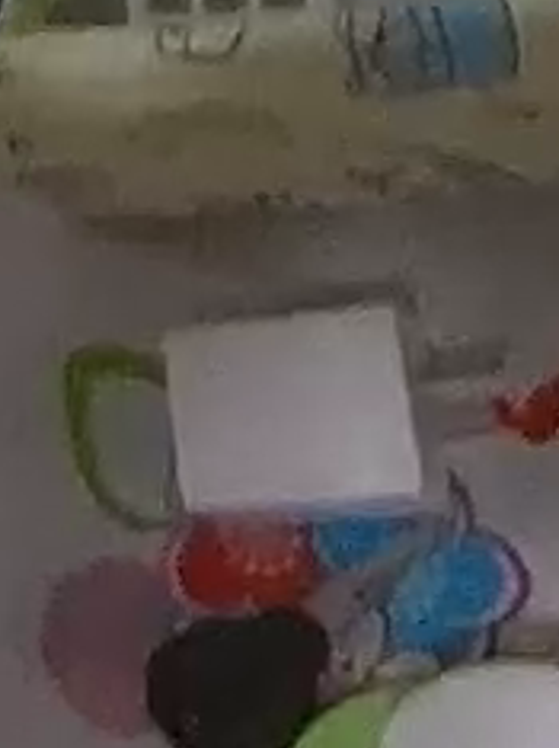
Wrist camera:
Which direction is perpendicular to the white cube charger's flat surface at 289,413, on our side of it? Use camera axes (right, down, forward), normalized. (-0.30, -0.21, -0.93)
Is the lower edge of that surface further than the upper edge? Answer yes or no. no
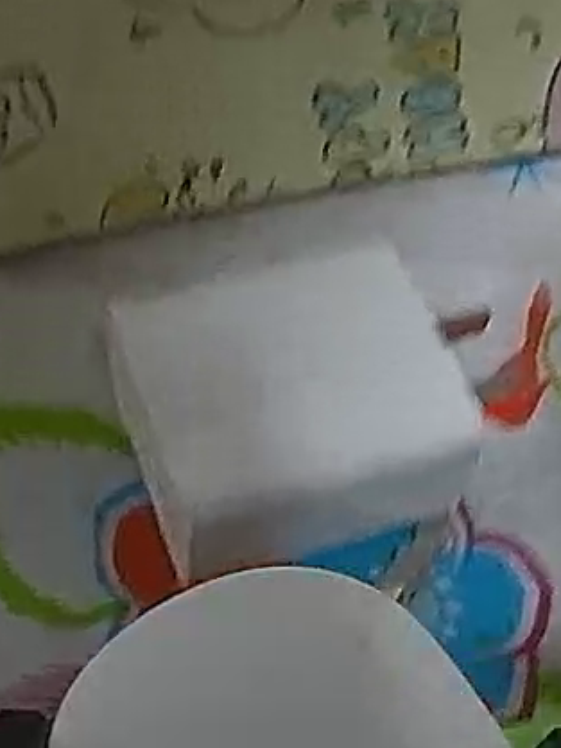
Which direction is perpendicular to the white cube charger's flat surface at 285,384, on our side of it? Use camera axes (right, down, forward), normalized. (0.08, -0.53, -0.85)
